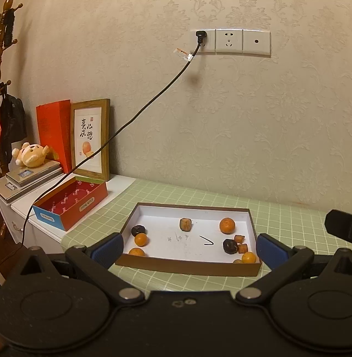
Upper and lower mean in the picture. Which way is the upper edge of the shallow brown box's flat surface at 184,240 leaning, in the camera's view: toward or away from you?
away
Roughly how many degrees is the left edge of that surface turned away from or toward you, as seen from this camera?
1° away
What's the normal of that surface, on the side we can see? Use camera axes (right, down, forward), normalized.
(-0.03, -0.90, -0.44)
